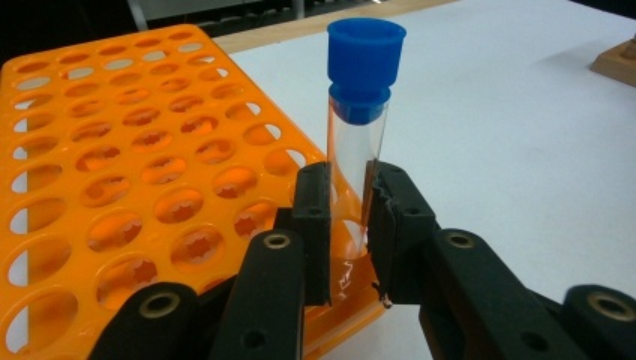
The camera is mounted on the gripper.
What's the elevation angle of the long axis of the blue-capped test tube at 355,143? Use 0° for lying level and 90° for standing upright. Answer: 88 degrees
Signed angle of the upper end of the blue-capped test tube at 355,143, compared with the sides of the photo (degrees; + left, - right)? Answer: -5
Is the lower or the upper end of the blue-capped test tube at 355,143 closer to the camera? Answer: the upper end
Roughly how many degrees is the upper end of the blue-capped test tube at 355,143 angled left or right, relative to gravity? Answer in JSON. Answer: {"direction": "left", "degrees": 1}
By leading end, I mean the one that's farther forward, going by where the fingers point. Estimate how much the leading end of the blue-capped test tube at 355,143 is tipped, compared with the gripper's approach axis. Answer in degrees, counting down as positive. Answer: 64
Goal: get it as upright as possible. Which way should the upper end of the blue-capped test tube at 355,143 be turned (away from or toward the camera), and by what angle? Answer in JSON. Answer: {"turn": "toward", "degrees": 2}
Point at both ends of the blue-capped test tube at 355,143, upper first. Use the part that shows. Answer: 367,18 and 344,258
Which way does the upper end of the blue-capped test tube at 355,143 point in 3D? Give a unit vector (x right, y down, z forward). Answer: x=0.00, y=-0.73, z=-0.69
